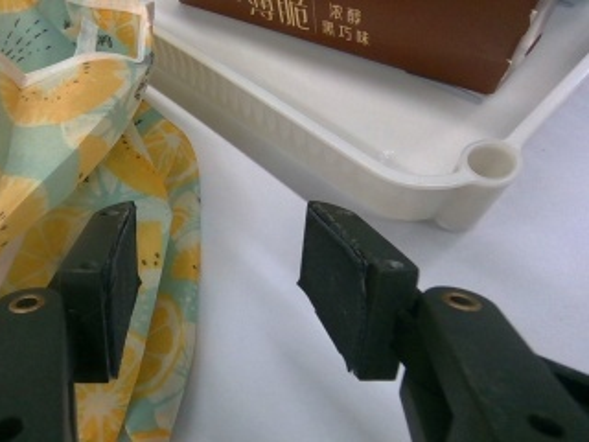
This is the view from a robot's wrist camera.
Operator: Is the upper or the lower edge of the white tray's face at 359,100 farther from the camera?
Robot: The upper edge.
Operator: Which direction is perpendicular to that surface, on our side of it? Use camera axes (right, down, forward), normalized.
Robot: [-0.08, -0.42, -0.90]
